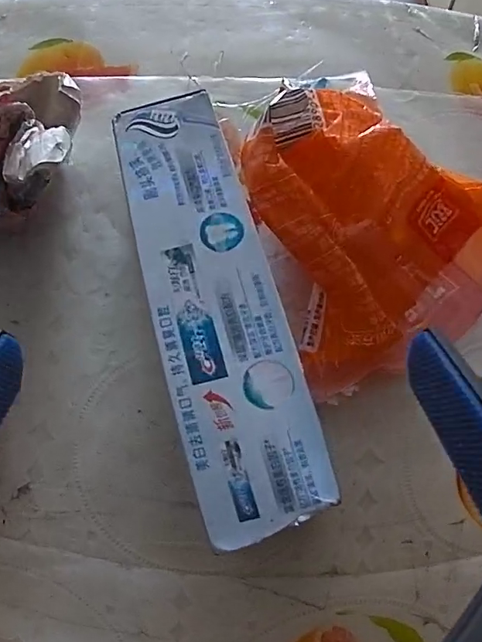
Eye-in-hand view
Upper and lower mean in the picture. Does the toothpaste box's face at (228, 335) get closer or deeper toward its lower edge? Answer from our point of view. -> Closer
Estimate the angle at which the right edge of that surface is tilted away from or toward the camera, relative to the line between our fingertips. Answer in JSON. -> {"direction": "toward", "degrees": 3}
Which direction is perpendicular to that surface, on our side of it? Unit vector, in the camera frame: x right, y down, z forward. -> x=0.01, y=-0.28, z=-0.96
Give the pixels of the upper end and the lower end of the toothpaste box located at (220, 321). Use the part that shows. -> (159, 101) and (284, 536)
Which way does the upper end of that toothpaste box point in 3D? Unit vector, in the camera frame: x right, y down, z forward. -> x=-0.28, y=-0.92, z=0.26
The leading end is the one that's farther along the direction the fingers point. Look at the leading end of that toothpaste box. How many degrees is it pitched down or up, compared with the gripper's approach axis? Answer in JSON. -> {"direction": "up", "degrees": 44}
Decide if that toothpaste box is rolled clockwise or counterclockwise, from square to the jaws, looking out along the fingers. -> Counterclockwise
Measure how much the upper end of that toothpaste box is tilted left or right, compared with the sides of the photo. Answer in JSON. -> {"direction": "left", "degrees": 16}
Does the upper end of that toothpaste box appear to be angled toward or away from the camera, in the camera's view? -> Away
